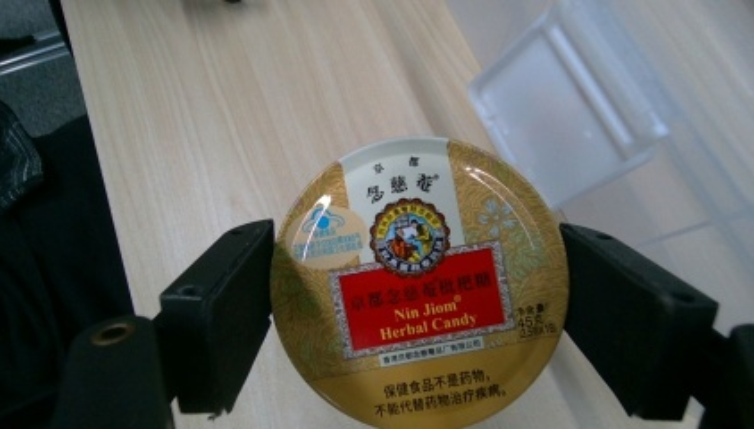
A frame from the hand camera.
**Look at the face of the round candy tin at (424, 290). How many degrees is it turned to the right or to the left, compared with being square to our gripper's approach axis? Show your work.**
Normal (right, down, forward): x=-0.02, y=-0.03, z=-1.00
Fingers: x=-0.01, y=-0.31, z=0.95
Result: To the left by 2 degrees

